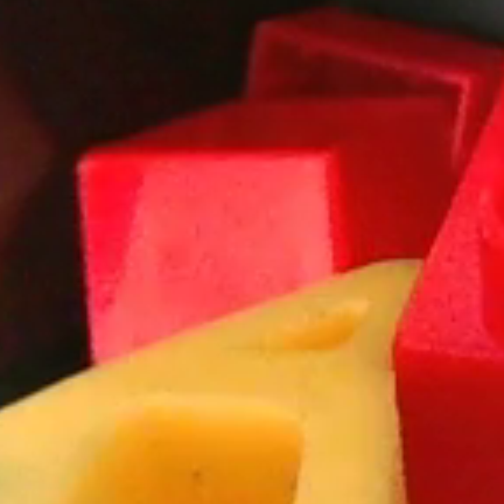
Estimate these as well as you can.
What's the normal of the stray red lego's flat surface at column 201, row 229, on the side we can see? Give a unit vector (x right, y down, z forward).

x=-0.49, y=0.25, z=-0.83

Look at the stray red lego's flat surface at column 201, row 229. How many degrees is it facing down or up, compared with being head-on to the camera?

Down by 16°.

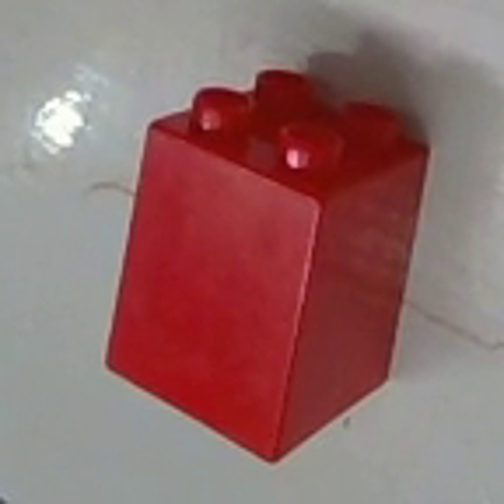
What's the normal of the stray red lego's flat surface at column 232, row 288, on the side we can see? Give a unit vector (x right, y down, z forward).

x=-0.56, y=0.26, z=-0.78

